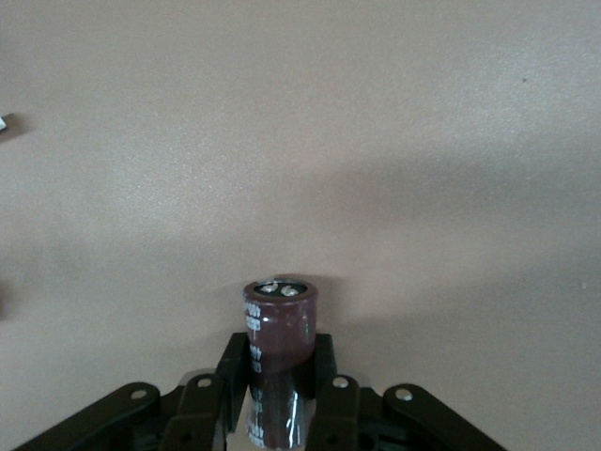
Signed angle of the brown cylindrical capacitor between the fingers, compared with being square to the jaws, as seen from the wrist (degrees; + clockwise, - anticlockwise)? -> 2
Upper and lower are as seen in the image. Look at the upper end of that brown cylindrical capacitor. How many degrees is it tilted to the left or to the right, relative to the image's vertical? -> 0°
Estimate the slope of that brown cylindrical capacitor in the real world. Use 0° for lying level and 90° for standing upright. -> 3°
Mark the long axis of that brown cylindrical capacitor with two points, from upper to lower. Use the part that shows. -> (281, 278) and (280, 448)
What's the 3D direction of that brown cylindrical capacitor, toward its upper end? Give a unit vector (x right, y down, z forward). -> [0.01, -1.00, -0.06]
